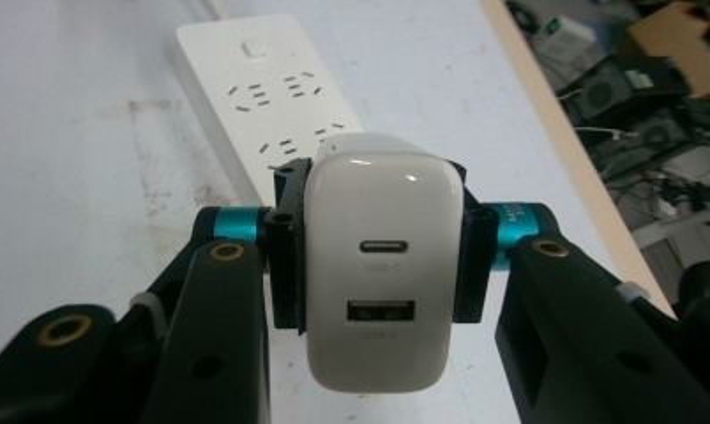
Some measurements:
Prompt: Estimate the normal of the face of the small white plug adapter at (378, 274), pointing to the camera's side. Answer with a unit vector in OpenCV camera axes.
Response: x=0.03, y=0.24, z=-0.97

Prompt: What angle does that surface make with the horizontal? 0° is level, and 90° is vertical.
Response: 43°

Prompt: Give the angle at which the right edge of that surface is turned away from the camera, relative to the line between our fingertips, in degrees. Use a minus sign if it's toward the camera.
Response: -1

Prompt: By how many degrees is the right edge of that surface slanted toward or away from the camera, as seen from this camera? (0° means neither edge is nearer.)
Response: away by 5°

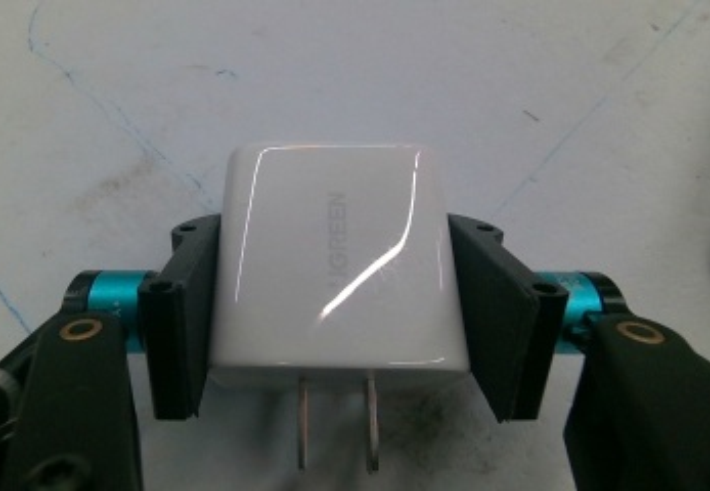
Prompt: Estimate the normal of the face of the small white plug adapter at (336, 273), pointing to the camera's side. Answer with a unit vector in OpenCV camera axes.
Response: x=0.11, y=-0.40, z=-0.91

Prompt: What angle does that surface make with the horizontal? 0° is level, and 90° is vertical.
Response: 3°

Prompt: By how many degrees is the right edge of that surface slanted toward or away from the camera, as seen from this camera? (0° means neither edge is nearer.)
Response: away by 4°

